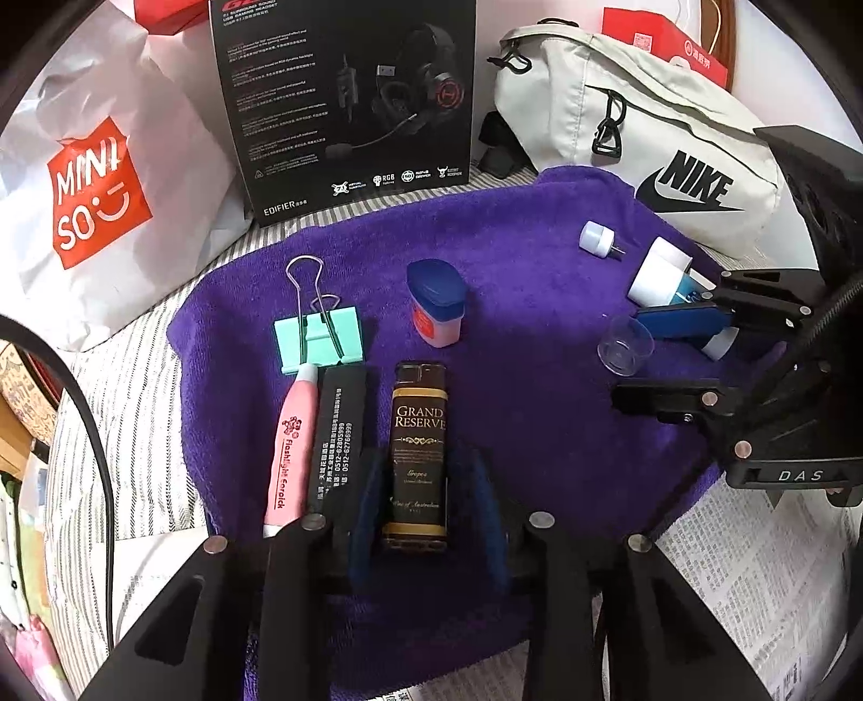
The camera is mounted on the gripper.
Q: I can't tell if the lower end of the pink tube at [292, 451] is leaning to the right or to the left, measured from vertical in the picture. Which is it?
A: left
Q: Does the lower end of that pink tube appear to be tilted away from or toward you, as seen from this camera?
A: toward
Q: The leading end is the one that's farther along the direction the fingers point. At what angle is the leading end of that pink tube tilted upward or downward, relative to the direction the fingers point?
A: 39° up
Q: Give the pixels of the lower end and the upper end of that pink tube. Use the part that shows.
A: [282, 540] and [308, 363]
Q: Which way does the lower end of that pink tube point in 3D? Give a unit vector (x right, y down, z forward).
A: x=0.05, y=0.77, z=-0.64
